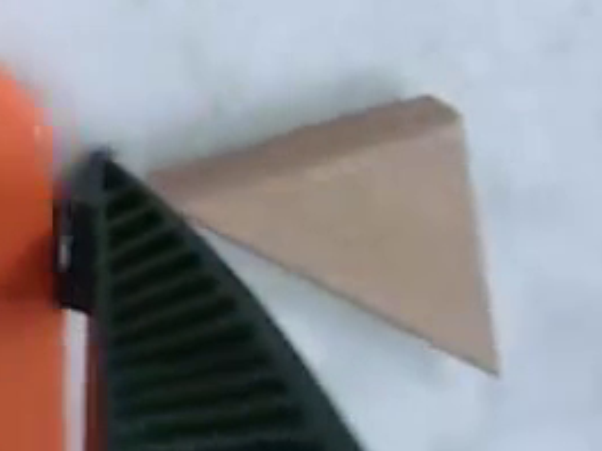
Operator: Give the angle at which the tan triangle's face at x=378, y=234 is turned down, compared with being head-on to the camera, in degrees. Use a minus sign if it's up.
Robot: 29
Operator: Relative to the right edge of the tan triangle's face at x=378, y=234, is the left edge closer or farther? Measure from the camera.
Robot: closer
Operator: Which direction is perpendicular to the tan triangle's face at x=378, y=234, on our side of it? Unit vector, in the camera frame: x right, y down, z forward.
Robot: [0.38, 0.43, -0.82]
